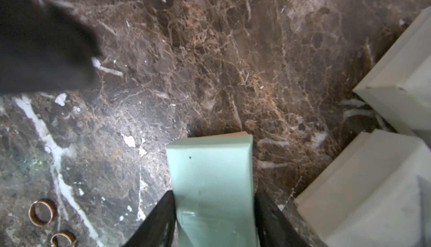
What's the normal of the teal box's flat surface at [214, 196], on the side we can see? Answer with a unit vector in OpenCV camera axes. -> x=-0.24, y=0.10, z=-0.97
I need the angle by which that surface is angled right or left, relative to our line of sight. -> left by 16°
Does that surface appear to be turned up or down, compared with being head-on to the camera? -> down
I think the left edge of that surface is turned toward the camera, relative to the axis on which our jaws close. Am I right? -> no
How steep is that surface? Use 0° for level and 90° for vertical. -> 13°
